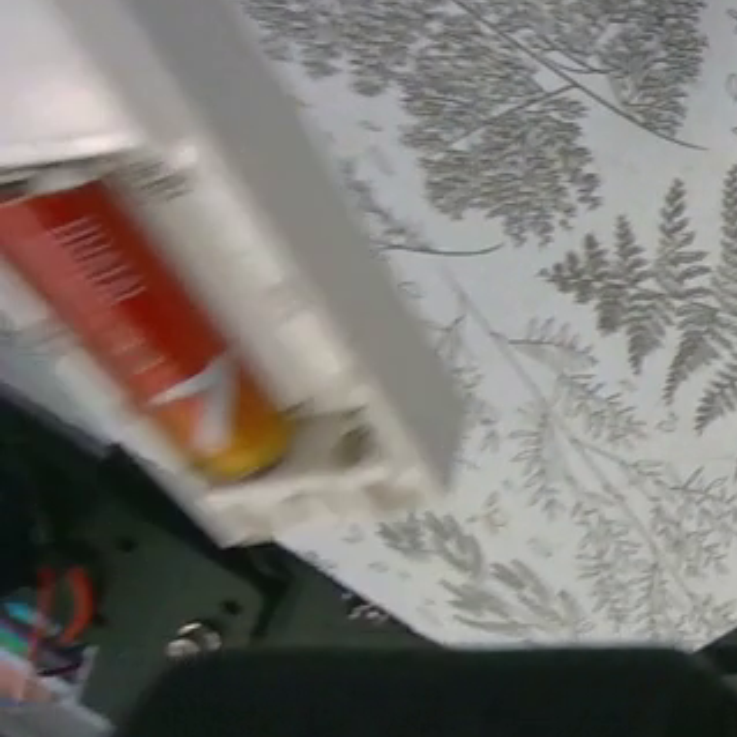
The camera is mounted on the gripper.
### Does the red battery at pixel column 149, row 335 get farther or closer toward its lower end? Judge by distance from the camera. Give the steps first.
Ends: lower column 261, row 471; upper column 20, row 181
Axis, upper to lower (right, down, forward): [0.41, 0.74, 0.53]
Result: Farther.

